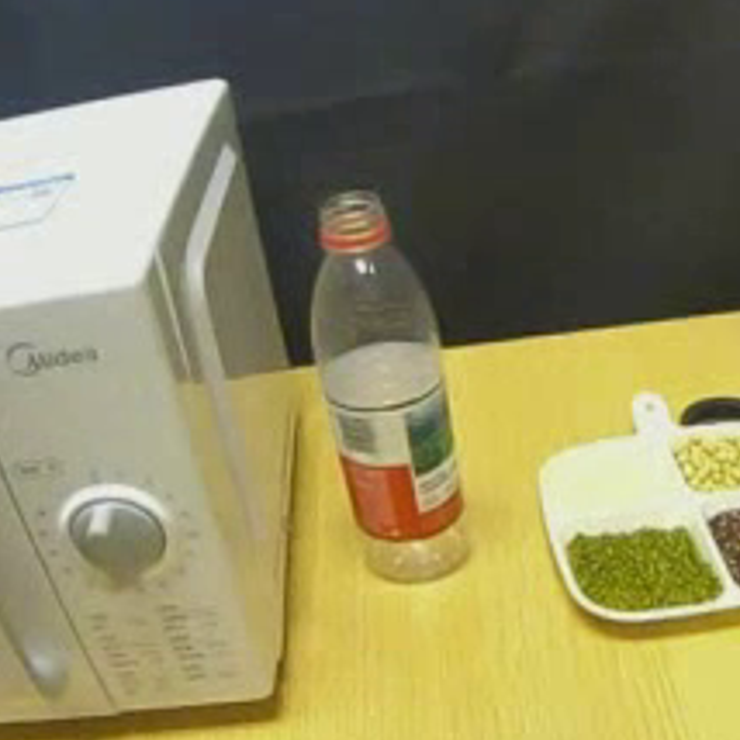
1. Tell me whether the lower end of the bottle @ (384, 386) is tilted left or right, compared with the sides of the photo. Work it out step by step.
Ends: lower (425, 579); upper (346, 192)
Result: right
